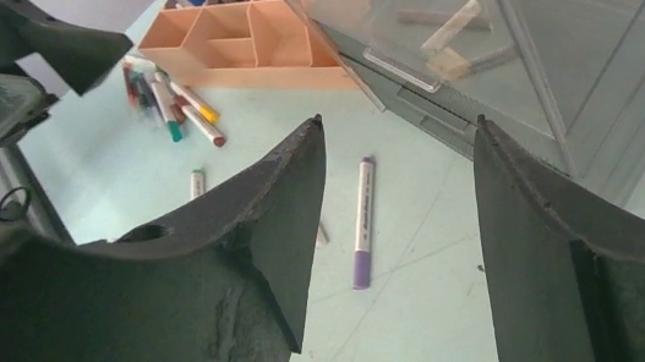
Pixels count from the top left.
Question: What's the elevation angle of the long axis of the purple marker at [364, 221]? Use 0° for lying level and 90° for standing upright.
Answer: 1°

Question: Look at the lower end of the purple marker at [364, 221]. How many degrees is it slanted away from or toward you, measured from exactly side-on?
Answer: 20° toward me

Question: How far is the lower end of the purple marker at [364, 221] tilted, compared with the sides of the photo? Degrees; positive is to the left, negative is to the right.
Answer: 2

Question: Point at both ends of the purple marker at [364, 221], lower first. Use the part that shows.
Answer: [361, 289] and [366, 156]

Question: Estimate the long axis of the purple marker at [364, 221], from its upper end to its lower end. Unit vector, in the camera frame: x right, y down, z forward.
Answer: x=-0.07, y=0.91, z=-0.40

